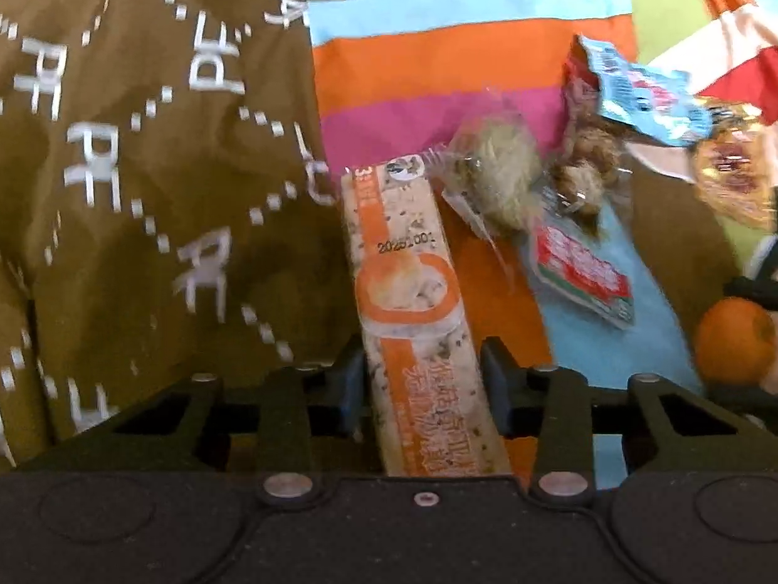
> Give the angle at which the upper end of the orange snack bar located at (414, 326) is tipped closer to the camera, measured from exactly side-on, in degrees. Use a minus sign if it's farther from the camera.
-23
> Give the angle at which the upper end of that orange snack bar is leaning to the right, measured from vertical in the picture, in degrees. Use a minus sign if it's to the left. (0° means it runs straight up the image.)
-13
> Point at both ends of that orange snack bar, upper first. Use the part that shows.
(377, 162) and (453, 488)
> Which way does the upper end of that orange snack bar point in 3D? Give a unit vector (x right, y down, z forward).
(-0.18, -0.89, 0.42)
